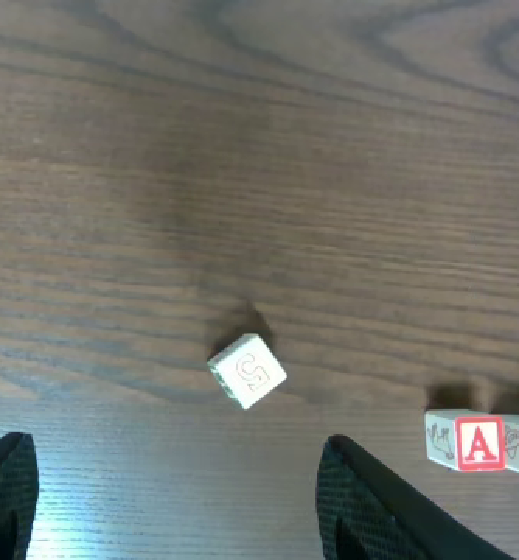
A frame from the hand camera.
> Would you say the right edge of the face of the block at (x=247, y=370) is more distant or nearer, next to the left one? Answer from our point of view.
More distant
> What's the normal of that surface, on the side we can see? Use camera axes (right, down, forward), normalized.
(0.29, -0.08, -0.95)
